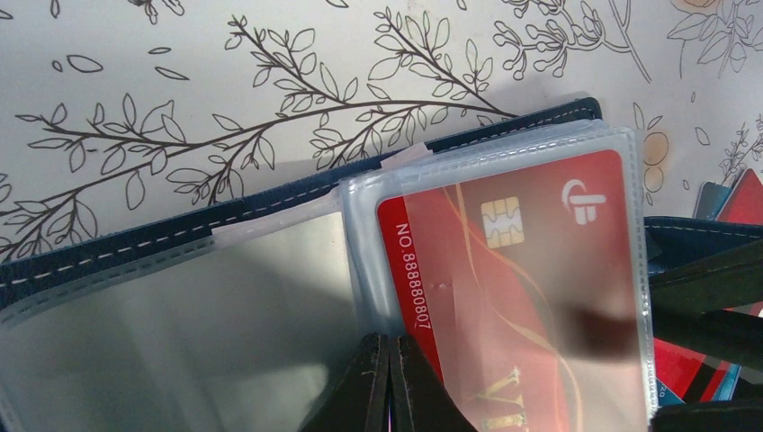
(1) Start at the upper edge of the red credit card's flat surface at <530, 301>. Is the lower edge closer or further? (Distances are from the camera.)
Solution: further
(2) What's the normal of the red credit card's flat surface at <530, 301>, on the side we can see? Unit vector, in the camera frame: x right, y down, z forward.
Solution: (-0.01, 0.24, -0.97)
